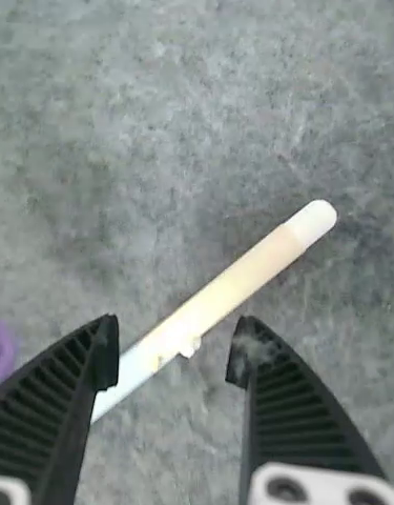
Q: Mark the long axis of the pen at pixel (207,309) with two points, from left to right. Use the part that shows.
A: (83,412) and (331,205)
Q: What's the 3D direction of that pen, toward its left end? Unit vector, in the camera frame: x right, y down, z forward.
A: [-0.76, 0.65, 0.07]
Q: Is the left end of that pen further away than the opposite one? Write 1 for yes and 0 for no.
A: 1
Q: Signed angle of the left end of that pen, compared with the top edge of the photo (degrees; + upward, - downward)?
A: -40
